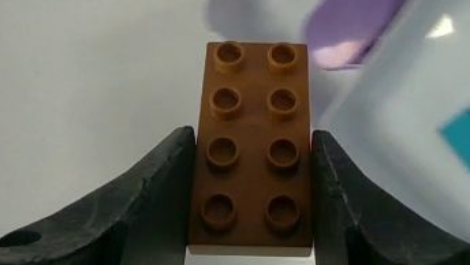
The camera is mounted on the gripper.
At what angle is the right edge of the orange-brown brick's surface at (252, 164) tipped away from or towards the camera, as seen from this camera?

3° towards

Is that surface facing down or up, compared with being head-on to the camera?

up

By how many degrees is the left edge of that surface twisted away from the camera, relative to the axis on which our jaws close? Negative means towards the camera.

0

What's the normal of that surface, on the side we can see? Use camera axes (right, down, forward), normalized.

x=-0.07, y=-0.46, z=-0.89

